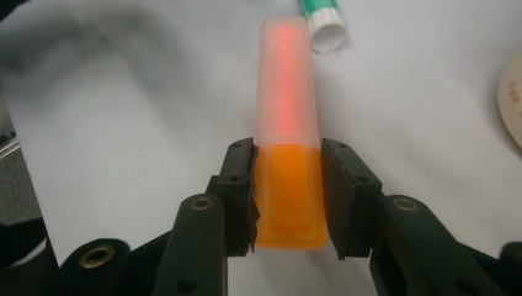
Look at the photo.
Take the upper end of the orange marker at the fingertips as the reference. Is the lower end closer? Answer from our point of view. Yes
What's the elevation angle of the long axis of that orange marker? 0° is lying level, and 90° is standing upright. 5 degrees
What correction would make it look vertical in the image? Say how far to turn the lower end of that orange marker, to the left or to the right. Turn it left by 2 degrees
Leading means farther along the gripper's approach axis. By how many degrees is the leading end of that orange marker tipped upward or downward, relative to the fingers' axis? Up by 42 degrees
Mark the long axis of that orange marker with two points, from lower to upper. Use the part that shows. [291, 248] and [282, 16]
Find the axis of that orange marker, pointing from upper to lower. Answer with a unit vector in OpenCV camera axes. [-0.02, 0.87, -0.49]
